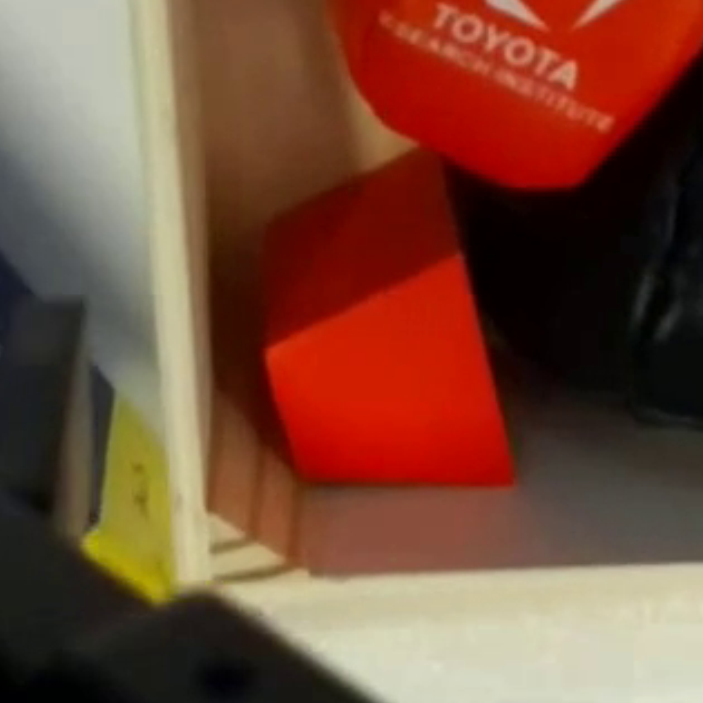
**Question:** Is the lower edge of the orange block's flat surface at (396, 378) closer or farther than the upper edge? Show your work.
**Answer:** Normal (right, down, forward): x=-0.01, y=0.47, z=-0.88
Result: farther

